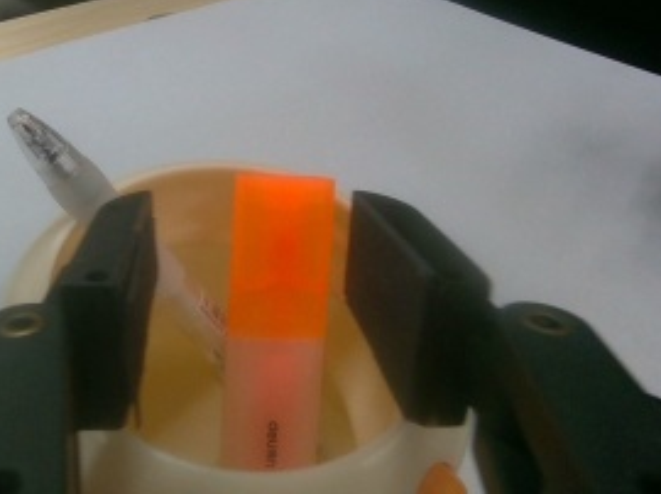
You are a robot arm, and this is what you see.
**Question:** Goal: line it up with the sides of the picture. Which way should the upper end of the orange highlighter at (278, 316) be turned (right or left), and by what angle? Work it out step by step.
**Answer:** Ends: upper (285, 175); lower (269, 471)
Result: turn it left by 3°

